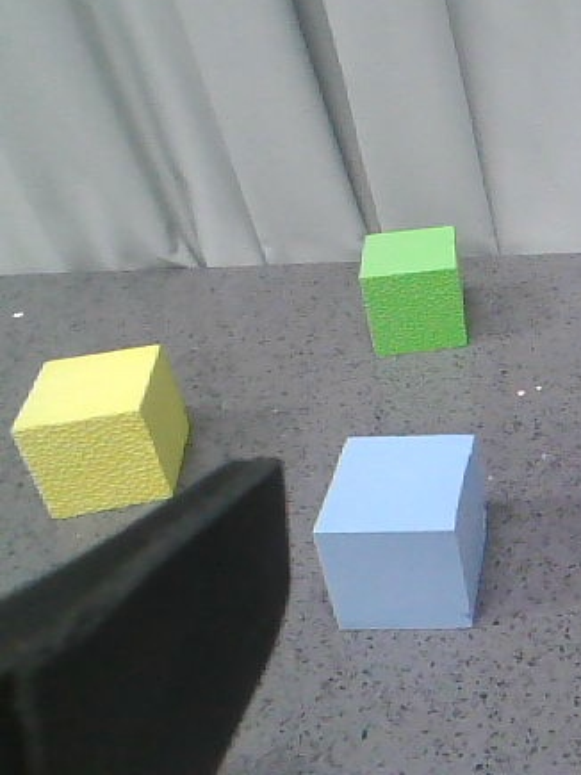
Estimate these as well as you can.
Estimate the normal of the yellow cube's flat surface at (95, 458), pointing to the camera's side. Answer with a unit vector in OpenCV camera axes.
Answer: (-0.02, 0.57, -0.82)
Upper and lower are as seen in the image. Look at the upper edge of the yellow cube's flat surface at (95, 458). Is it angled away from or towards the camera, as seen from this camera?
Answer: towards
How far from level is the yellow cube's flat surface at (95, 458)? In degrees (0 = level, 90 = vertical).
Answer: 90°
